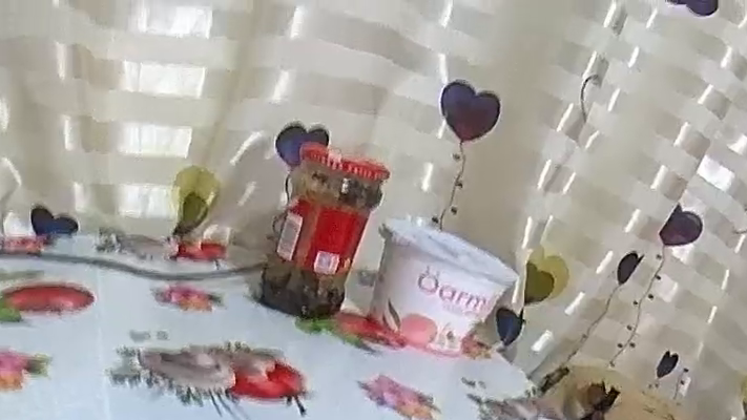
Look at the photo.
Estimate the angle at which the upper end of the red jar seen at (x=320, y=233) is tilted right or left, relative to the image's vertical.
17° right.
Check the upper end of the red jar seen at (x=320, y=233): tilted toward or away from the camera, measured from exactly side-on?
Toward the camera.
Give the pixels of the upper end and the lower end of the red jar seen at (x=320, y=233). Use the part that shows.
(x=346, y=151) and (x=294, y=316)
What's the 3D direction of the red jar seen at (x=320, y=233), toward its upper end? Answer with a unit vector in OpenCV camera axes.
[0.32, -0.93, -0.17]
